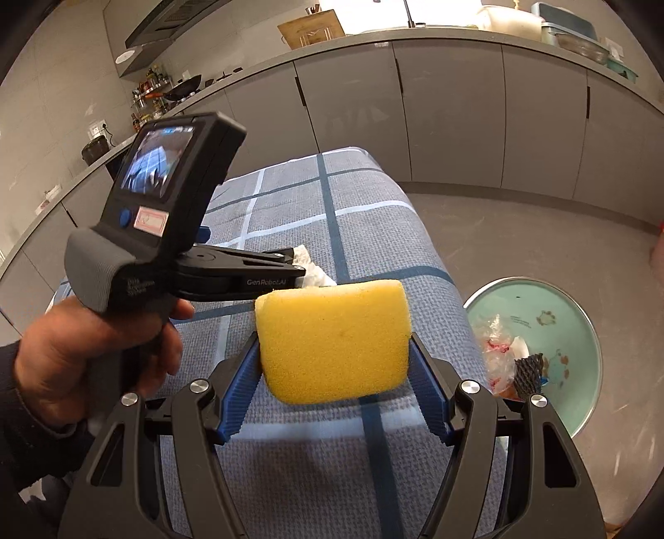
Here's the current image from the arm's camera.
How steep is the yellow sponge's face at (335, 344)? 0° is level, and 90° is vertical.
41 degrees.

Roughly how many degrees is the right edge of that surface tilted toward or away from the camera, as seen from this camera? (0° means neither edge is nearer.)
6 degrees away.

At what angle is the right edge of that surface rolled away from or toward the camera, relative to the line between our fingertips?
5 degrees away.

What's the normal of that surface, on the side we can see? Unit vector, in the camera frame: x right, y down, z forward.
[0.09, -0.16, -0.98]

